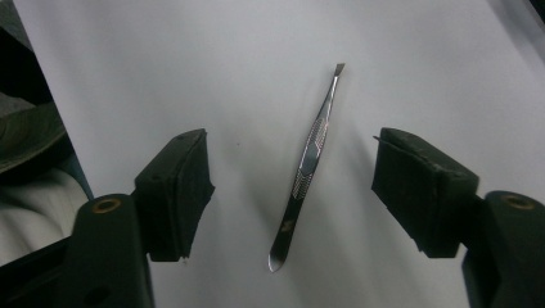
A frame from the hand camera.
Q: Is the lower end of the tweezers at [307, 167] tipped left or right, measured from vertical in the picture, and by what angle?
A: Left by 18 degrees
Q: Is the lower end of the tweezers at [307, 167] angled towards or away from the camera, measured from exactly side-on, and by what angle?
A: Towards by 6 degrees
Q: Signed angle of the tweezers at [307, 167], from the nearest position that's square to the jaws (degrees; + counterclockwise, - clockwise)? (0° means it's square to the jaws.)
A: -20
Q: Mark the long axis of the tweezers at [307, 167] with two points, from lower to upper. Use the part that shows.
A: [272, 271] and [341, 62]
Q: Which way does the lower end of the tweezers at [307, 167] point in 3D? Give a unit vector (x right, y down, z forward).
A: (-0.32, 0.94, -0.09)
